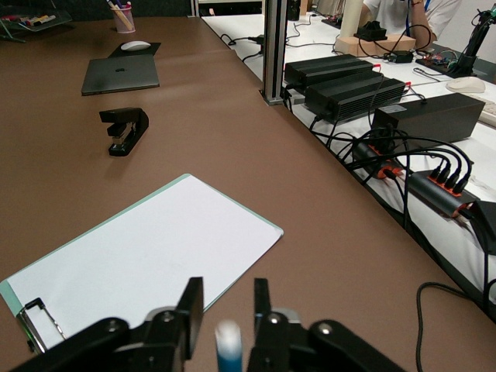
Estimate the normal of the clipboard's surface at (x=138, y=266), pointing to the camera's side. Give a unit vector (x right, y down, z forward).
[0.01, -0.78, -0.62]
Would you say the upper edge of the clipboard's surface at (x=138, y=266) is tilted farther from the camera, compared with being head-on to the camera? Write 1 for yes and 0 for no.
1
